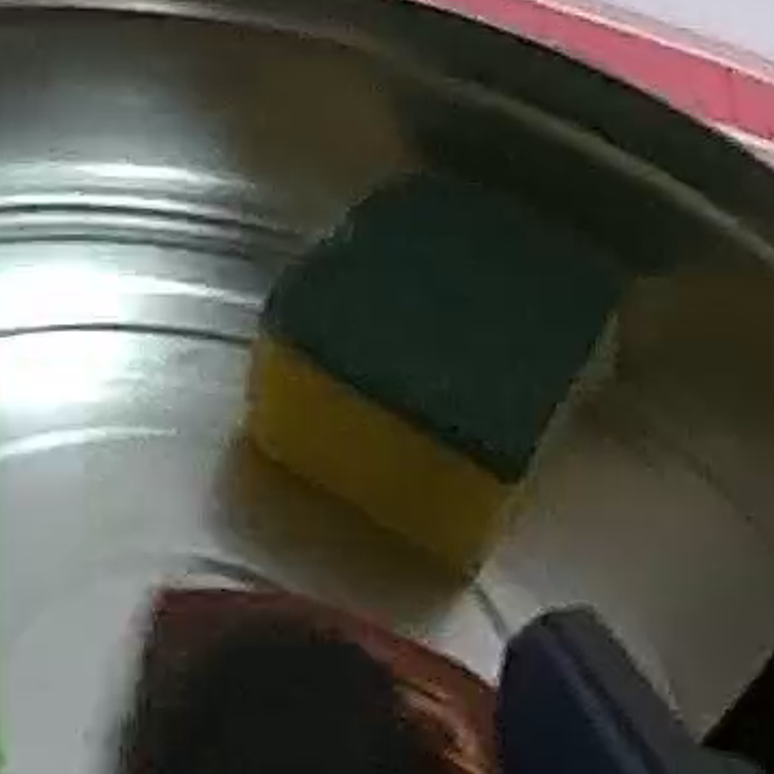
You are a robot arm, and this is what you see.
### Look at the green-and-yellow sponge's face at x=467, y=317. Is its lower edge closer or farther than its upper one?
Closer.

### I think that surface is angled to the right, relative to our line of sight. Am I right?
Yes.

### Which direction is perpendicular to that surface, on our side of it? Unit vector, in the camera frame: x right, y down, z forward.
(0.29, -0.70, -0.65)

